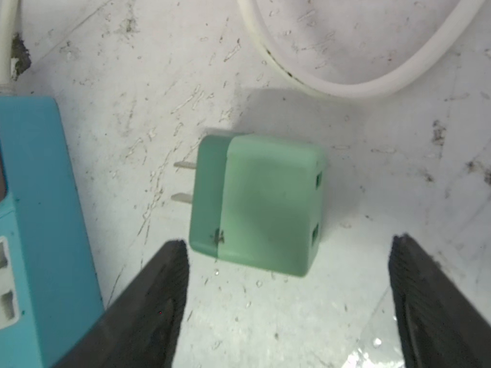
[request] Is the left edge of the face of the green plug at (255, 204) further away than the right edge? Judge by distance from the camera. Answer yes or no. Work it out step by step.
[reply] Normal (right, down, forward): x=-0.38, y=0.18, z=-0.91
Result: yes
